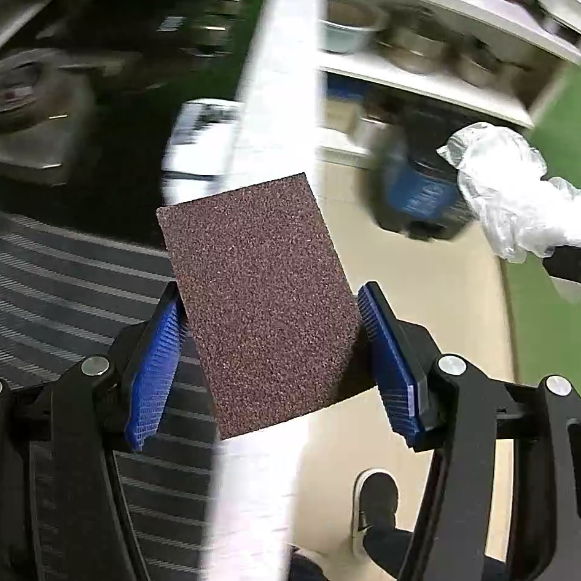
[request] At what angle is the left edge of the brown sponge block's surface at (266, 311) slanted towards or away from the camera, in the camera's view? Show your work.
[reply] Normal (right, down, forward): x=0.16, y=-0.20, z=-0.97
Result: Towards by 6°.
